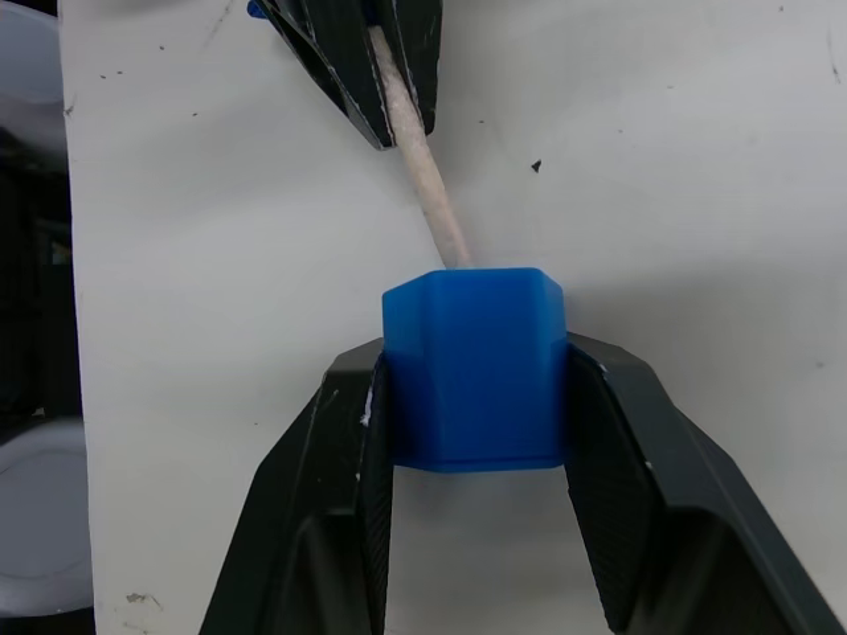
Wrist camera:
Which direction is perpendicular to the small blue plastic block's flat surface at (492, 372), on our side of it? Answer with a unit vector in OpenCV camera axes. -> x=0.00, y=-0.06, z=-1.00
